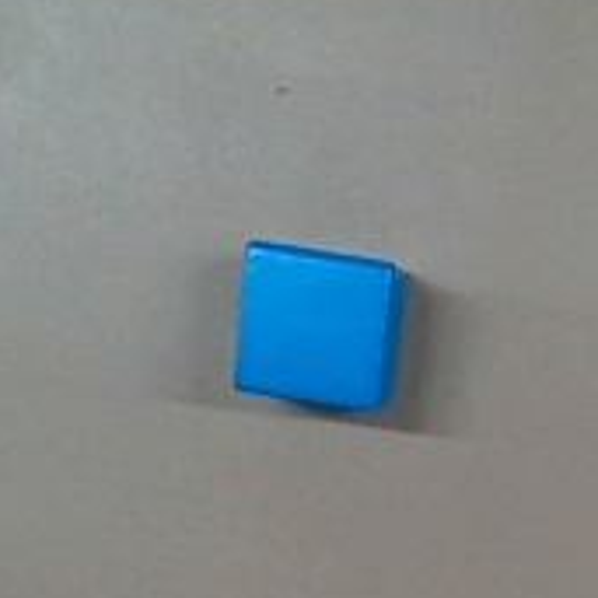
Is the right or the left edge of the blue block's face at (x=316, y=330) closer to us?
Right
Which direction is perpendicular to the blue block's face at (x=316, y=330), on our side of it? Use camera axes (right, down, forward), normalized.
[-0.16, -0.03, -0.99]
